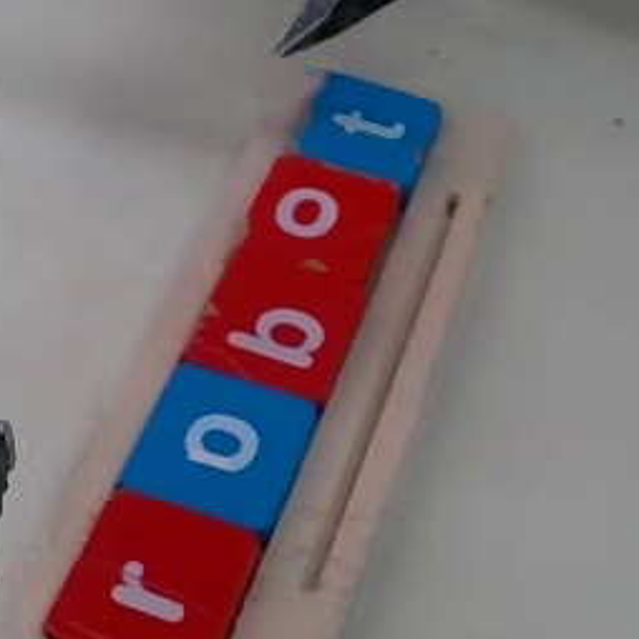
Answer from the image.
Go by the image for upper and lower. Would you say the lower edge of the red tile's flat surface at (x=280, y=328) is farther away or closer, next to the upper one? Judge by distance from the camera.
Closer.

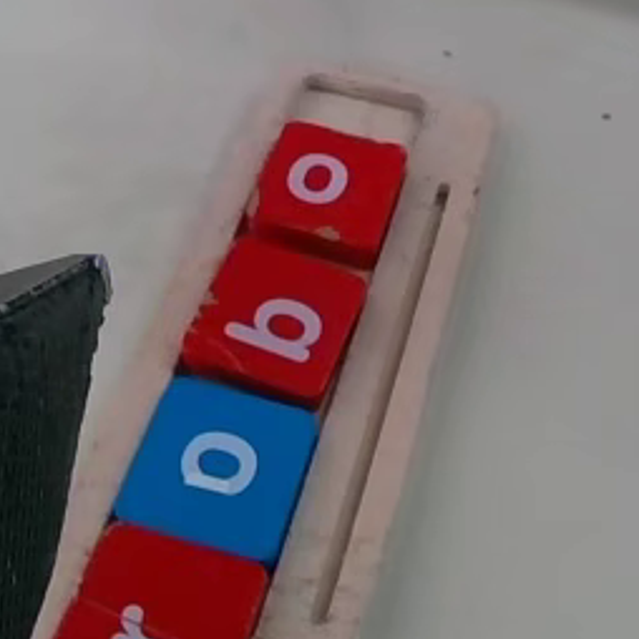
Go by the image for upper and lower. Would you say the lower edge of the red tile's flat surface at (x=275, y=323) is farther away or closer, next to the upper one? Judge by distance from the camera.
Closer.

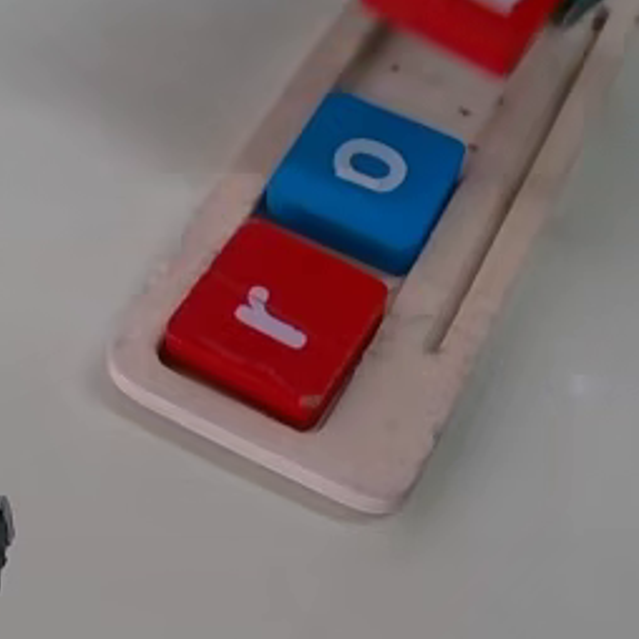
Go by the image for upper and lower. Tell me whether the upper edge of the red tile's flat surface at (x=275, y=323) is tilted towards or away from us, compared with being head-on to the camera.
Away.

